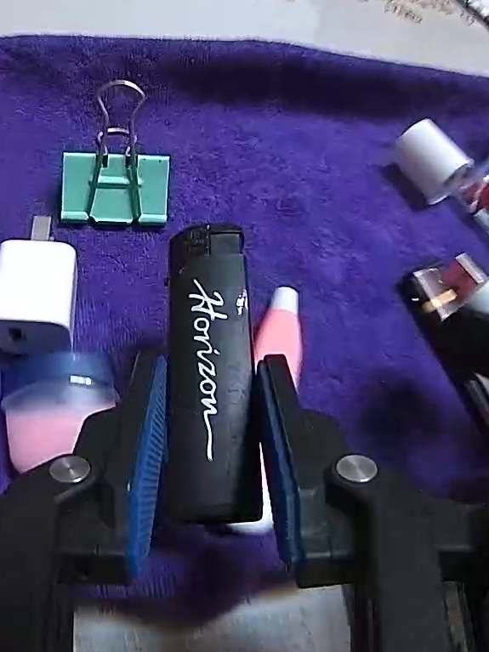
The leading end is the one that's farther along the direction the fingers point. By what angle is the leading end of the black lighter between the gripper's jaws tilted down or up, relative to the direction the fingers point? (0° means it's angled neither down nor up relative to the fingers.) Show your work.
Ends: upper 202,224; lower 213,523
Axis, lower to upper (right, down, forward): [-0.06, -0.94, 0.34]
Fingers: [-0.07, -0.42, 0.90]
Result: 45° up
